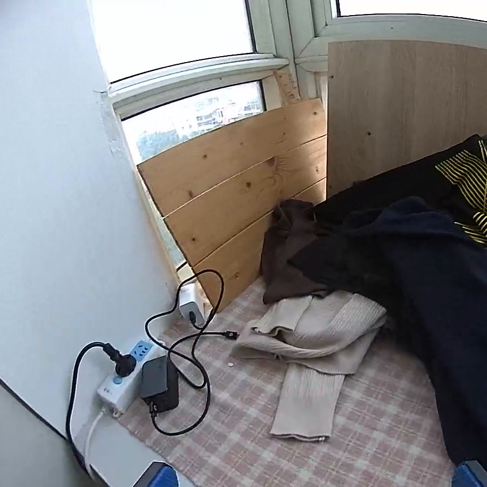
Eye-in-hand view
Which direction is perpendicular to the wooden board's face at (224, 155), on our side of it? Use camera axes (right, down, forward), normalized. [0.63, -0.02, -0.78]
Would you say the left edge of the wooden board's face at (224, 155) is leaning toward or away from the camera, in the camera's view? Toward.
